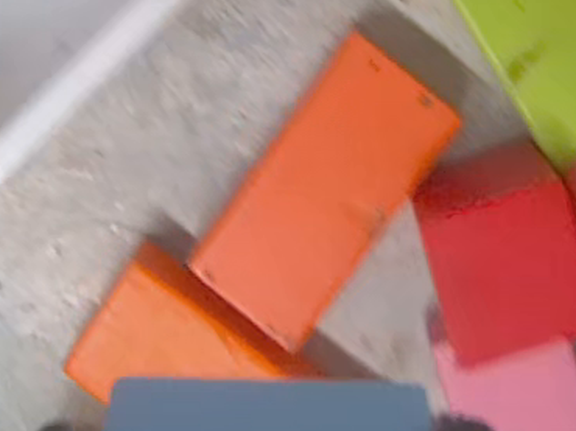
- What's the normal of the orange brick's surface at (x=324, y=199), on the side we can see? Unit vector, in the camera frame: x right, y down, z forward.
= x=-0.04, y=0.33, z=-0.94
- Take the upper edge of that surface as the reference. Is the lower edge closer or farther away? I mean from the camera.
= farther away
